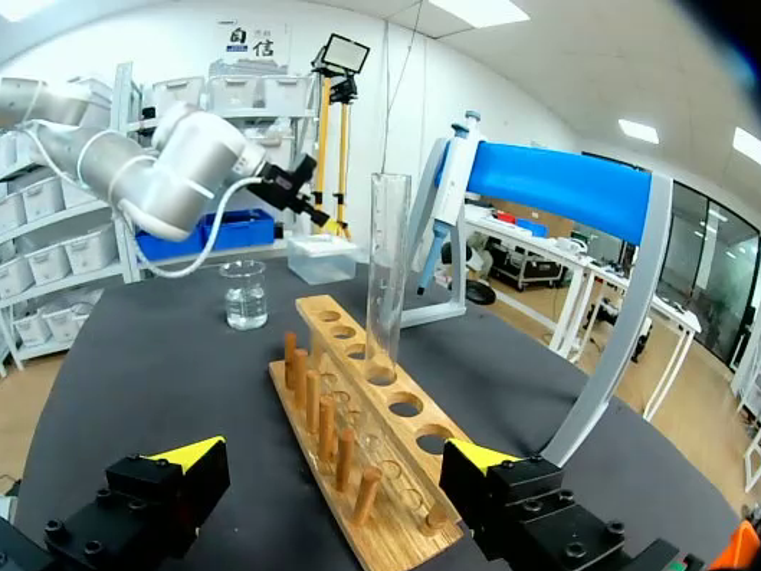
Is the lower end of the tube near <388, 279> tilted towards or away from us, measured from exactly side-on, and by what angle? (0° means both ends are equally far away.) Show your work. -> Ends: lower <379, 385>; upper <392, 175>
Axis, upper to lower (right, down, forward): (-0.05, 0.92, 0.39)
Result: away by 25°
